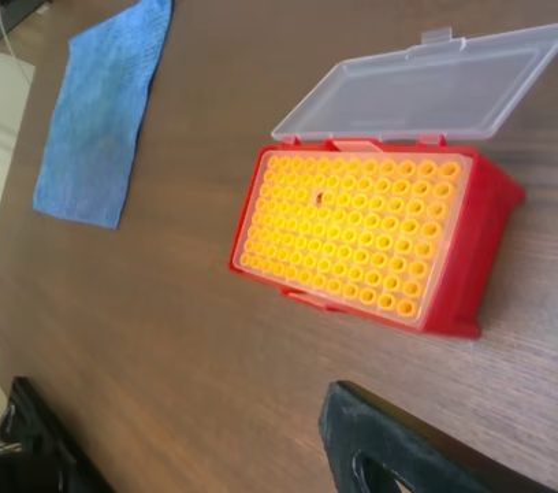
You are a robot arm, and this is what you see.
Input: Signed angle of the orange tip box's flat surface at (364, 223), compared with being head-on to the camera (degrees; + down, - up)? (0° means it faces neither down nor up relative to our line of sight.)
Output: -16
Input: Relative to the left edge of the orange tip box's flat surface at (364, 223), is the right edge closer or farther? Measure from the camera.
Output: closer
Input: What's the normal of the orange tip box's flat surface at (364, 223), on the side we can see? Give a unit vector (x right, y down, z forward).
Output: (-0.61, -0.20, -0.77)
